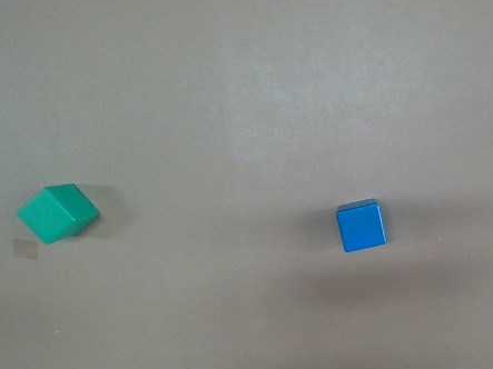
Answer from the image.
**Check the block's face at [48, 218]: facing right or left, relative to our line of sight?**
Left

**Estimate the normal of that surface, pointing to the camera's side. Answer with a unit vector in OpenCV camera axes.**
x=-0.21, y=0.11, z=-0.97

